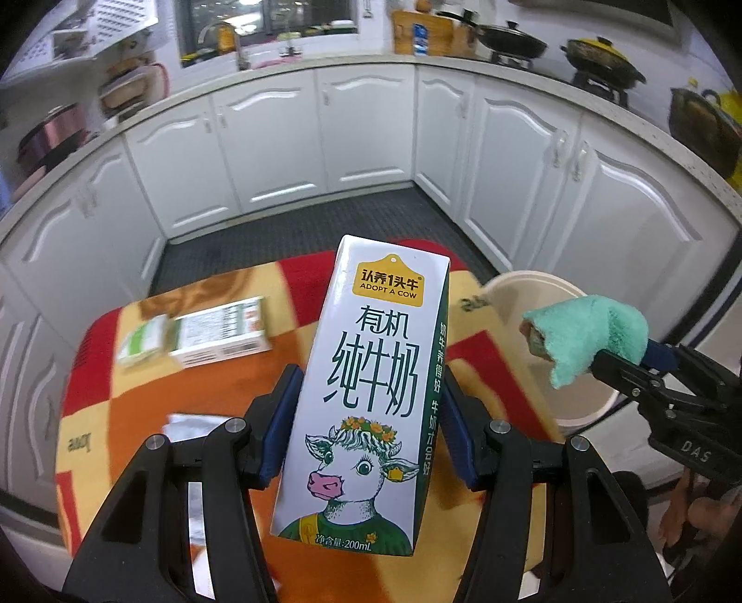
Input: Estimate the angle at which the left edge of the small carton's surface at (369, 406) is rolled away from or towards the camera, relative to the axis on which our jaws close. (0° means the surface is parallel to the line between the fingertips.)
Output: towards the camera by 3°
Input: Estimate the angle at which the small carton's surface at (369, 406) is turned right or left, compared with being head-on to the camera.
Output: right by 4°
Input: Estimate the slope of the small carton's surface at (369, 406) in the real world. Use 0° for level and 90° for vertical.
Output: 17°
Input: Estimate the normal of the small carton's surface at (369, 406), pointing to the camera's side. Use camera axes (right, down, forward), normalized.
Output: (0.07, -0.42, -0.91)
